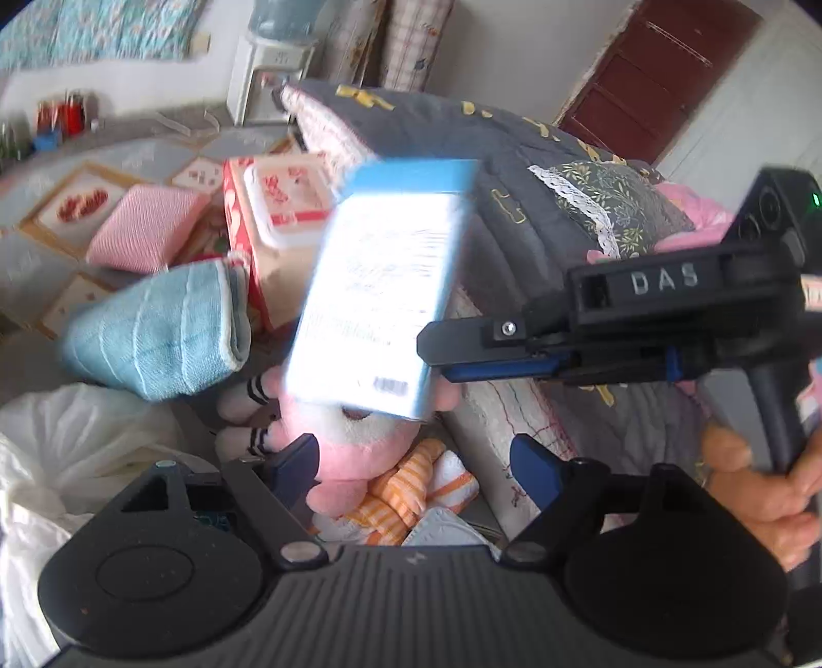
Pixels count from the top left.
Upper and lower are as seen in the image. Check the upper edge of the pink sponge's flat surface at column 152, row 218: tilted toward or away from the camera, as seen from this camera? Away
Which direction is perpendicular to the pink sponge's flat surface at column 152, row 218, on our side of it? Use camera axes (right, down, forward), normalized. x=0.37, y=-0.57, z=-0.73
